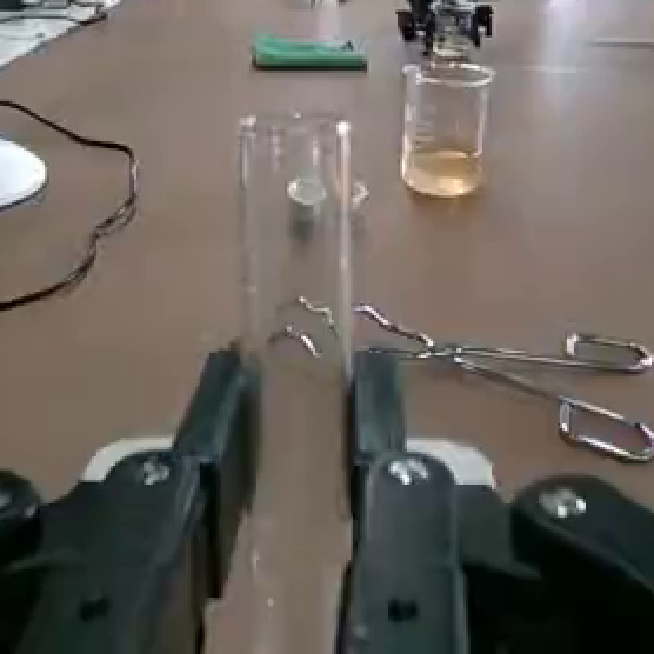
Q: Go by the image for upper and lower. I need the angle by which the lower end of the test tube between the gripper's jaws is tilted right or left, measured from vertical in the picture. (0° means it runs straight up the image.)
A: right by 1°
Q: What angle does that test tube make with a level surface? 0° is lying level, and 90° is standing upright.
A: 73°
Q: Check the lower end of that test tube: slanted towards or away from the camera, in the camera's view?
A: away
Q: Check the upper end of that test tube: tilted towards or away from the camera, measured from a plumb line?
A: away
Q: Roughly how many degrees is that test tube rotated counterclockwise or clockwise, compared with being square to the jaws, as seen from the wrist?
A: counterclockwise by 1°
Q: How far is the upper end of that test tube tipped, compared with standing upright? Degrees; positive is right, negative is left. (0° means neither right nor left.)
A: -2
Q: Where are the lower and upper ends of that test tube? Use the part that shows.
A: (x=304, y=652) and (x=297, y=116)
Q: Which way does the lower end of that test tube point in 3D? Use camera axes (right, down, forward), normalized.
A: x=0.02, y=0.98, z=0.21
